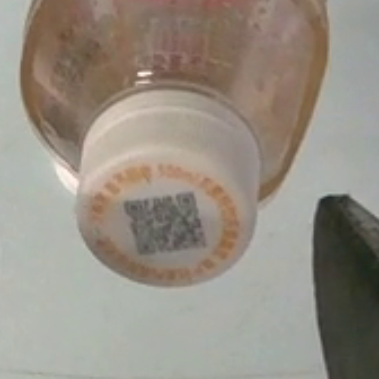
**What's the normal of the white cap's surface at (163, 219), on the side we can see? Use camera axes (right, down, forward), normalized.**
[0.00, 0.59, -0.81]

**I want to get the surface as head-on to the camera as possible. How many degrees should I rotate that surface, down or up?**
turn it up by 38 deg

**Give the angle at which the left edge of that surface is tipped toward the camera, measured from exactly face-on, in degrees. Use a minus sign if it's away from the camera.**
-2

